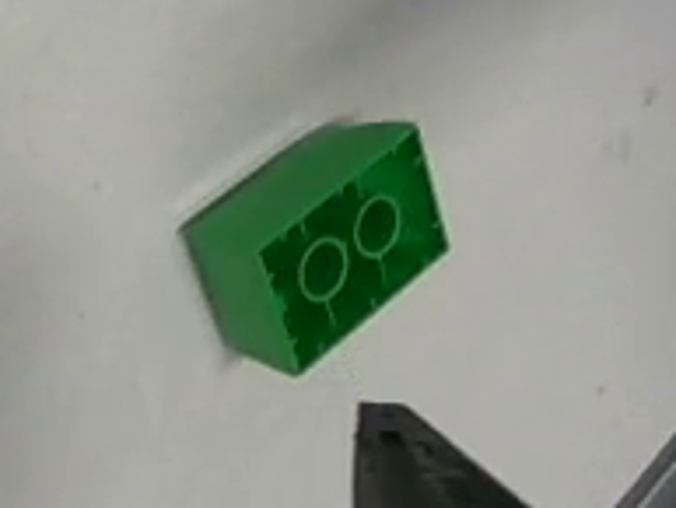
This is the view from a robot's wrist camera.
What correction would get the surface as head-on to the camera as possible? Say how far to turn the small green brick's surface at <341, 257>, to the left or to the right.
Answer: Turn it to the left by 47°
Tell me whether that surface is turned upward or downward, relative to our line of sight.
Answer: Downward
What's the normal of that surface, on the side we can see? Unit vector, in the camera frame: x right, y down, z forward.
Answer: x=0.71, y=0.19, z=-0.68
